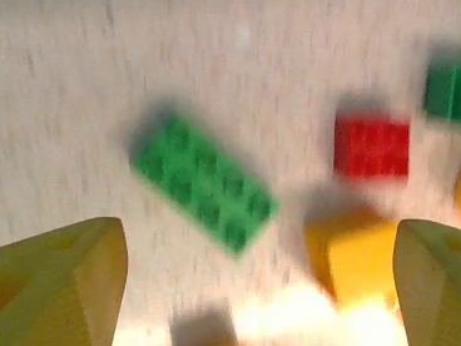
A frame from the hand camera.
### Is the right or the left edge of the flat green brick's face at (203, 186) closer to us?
left

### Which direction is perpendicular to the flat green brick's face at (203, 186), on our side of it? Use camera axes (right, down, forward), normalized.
(0.20, 0.17, -0.96)

